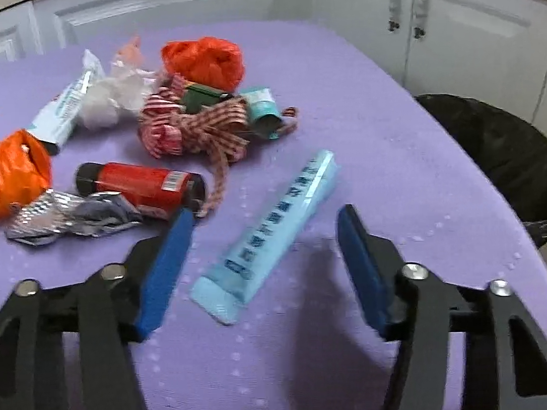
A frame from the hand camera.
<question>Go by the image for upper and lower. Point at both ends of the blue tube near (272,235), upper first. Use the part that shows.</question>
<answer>(335,154) and (206,312)</answer>
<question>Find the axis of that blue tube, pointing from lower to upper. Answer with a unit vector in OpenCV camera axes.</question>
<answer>x=0.57, y=-0.67, z=0.47</answer>
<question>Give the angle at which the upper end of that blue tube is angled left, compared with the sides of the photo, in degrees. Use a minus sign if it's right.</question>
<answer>-39</answer>
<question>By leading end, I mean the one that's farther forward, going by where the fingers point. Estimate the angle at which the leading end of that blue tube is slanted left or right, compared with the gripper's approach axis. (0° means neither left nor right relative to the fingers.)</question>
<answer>Right by 39°.</answer>
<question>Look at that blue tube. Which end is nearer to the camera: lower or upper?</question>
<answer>Lower.</answer>
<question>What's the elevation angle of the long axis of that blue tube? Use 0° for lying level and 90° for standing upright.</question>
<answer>7°.</answer>
